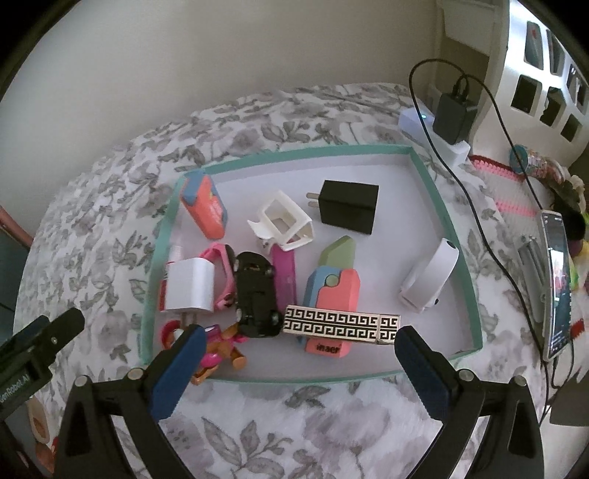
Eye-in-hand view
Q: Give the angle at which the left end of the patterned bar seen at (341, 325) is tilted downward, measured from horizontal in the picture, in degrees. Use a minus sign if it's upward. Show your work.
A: Ends: left (284, 318); right (399, 330)
Result: -6
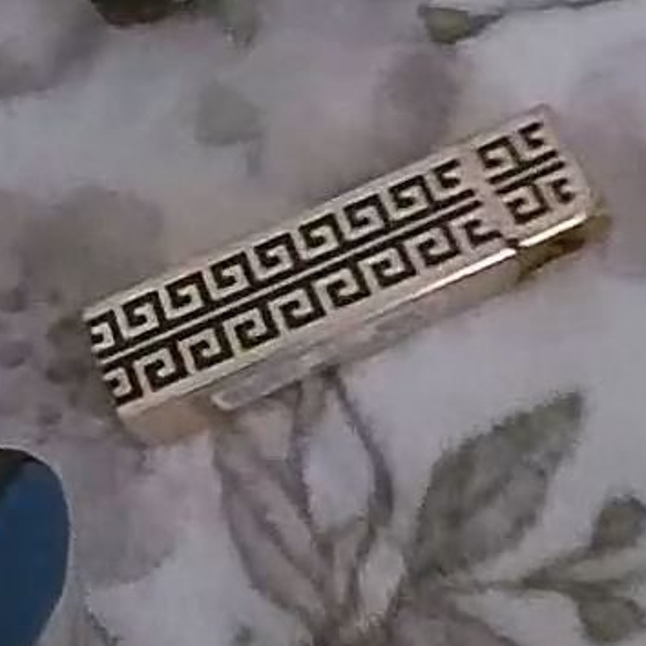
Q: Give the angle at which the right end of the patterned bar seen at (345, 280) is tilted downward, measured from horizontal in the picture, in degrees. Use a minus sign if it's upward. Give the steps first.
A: Ends: right (583, 168); left (106, 390)
Result: -25
